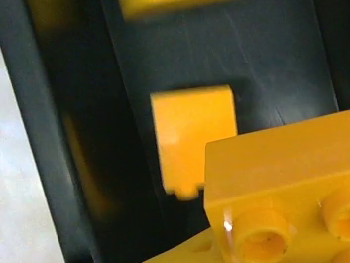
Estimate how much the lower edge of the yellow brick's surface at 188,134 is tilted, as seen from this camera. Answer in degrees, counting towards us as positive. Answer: -6
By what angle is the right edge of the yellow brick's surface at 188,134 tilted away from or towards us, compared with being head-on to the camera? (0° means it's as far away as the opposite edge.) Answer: 5° towards us
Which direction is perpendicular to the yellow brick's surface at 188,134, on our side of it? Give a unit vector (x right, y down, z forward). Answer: x=-0.11, y=0.10, z=-0.99
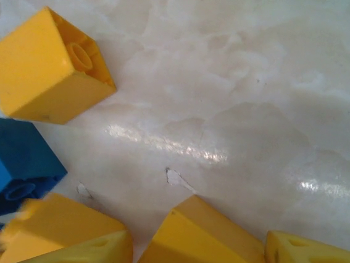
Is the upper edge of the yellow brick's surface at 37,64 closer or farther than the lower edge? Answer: farther
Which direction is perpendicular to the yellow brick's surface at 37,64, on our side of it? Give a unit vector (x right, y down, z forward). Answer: x=-0.30, y=-0.09, z=-0.95
